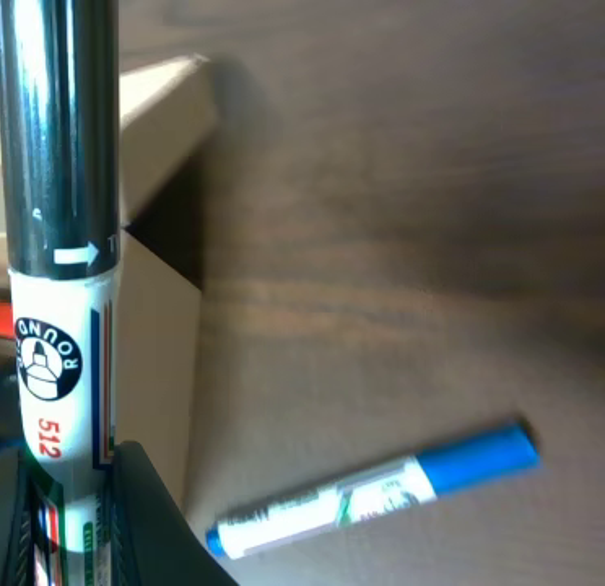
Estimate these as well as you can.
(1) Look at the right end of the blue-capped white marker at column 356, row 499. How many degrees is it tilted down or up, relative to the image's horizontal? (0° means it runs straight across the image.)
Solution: 17° up
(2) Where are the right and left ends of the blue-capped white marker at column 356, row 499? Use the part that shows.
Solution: column 534, row 443 and column 207, row 545
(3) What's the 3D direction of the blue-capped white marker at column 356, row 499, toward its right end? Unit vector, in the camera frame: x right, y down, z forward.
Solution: [0.89, -0.46, -0.04]
